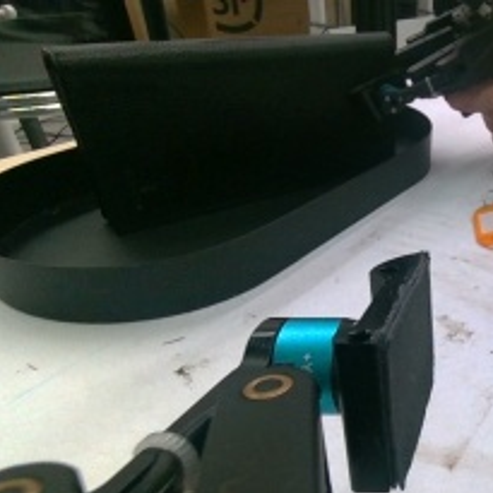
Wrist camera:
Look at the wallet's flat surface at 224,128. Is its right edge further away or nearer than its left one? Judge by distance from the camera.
Further away.
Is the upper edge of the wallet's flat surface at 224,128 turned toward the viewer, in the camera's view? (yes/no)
Yes.
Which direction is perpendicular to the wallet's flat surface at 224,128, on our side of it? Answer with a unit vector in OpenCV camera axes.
(0.40, 0.45, -0.80)
